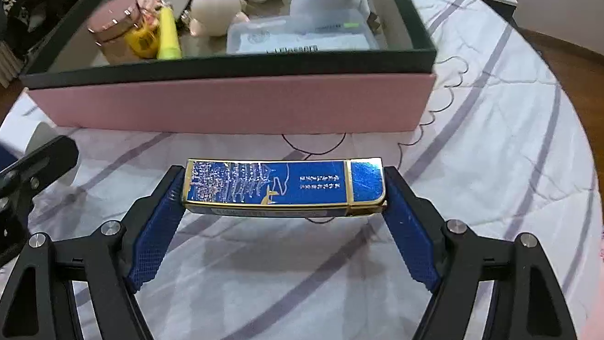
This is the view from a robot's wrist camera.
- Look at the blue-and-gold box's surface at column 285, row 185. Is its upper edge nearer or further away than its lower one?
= Further away.
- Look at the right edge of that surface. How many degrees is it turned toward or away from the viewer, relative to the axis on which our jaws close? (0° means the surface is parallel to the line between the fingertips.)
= 3 degrees toward.
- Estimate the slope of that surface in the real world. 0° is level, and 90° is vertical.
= 4 degrees.
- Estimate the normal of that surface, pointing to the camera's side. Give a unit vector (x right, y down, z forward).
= x=0.02, y=-0.42, z=-0.91
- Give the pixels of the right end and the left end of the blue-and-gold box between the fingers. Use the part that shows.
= column 385, row 189 and column 183, row 183
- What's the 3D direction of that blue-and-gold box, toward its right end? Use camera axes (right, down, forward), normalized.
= x=1.00, y=0.02, z=0.02
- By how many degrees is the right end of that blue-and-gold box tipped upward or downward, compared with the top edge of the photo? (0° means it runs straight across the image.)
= 2 degrees down.
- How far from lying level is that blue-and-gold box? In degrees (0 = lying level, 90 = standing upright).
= 5 degrees.
